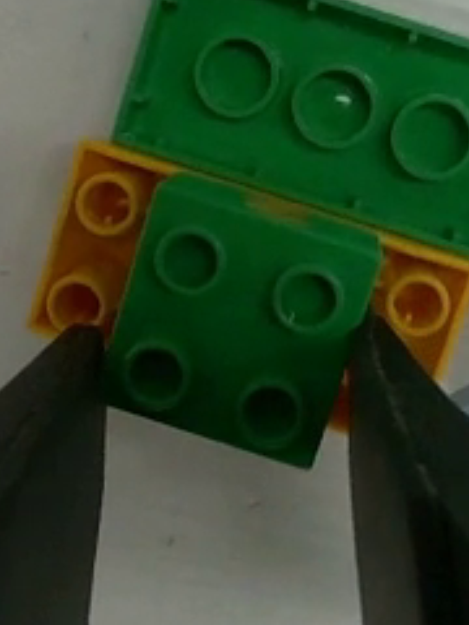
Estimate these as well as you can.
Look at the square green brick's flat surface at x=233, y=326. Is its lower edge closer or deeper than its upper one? Deeper.
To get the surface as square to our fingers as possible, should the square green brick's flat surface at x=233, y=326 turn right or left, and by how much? Turn it 2 degrees right.
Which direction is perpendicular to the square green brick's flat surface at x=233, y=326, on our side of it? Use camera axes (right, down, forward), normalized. (-0.06, 0.21, -0.98)
